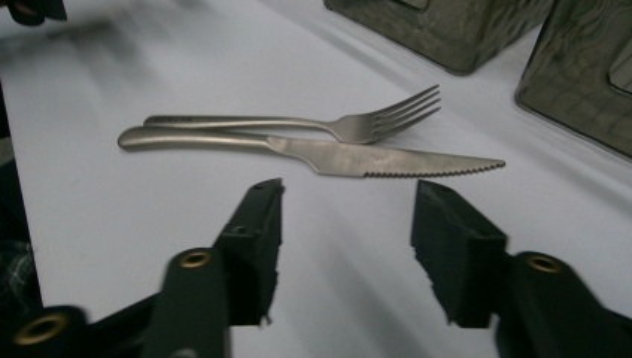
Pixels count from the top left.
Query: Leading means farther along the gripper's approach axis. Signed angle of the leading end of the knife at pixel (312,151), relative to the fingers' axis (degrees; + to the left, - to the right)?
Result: 73
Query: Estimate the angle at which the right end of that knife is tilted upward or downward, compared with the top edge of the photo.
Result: 7 deg downward.
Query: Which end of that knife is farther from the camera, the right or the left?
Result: The left end.
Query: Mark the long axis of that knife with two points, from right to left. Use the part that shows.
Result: (503,175) and (119,128)
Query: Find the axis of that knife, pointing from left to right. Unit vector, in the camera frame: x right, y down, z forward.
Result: x=0.96, y=0.14, z=-0.25
